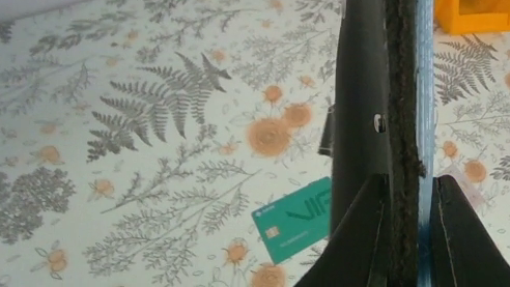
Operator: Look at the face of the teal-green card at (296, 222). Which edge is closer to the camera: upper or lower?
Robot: Lower.
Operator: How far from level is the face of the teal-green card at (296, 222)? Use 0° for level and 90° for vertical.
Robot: 0 degrees.
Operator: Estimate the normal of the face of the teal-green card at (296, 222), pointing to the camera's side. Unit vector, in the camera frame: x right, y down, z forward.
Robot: x=0.07, y=-0.47, z=-0.88
